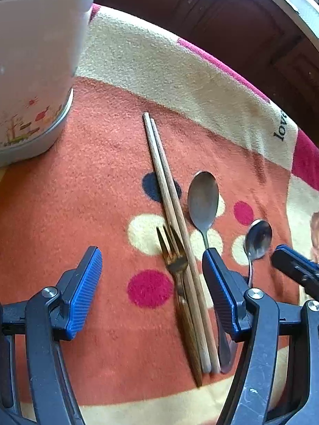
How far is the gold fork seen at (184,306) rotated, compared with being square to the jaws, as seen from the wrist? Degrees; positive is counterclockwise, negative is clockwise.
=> 13
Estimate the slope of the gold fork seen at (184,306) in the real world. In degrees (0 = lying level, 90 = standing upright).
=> 1°.
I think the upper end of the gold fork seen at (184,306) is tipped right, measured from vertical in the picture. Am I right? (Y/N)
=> N
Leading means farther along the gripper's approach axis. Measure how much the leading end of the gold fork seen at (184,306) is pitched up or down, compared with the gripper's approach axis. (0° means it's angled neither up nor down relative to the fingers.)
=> Up by 61°.
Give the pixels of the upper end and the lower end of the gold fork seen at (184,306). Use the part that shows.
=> (167,224) and (198,386)
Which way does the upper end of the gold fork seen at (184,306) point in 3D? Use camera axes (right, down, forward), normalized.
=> [-0.20, -0.96, 0.18]
